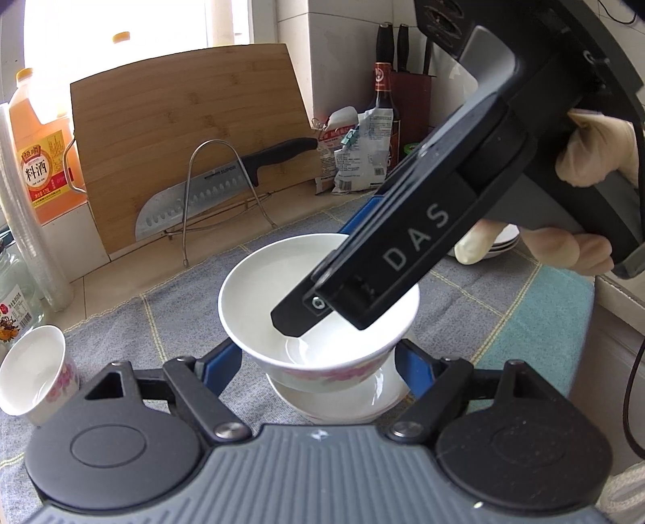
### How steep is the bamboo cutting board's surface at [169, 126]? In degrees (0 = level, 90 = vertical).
67°

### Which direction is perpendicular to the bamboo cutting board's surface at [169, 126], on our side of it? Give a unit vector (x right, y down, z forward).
[0.57, 0.09, -0.81]

